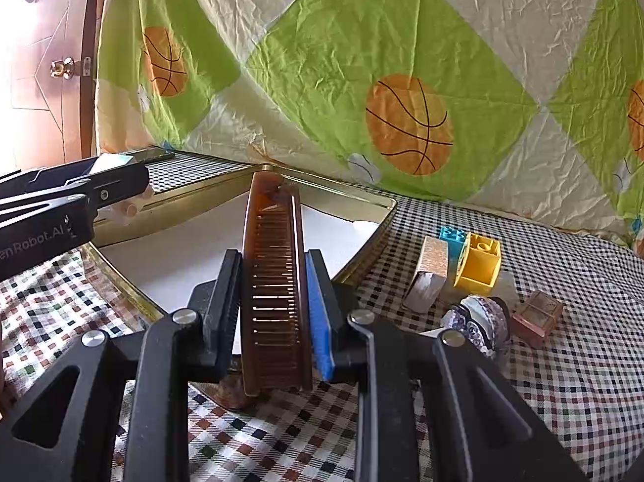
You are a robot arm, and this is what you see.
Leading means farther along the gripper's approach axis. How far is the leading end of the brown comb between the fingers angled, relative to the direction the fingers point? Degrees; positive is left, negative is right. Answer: 2
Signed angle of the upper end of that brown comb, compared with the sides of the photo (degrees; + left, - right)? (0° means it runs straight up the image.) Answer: 2
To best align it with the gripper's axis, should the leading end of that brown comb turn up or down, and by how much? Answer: turn it 35 degrees down
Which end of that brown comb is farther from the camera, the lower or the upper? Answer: upper
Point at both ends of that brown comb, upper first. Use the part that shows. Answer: 270,171 and 279,394
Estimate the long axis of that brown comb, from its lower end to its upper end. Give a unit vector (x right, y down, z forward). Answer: [-0.12, -0.88, 0.47]
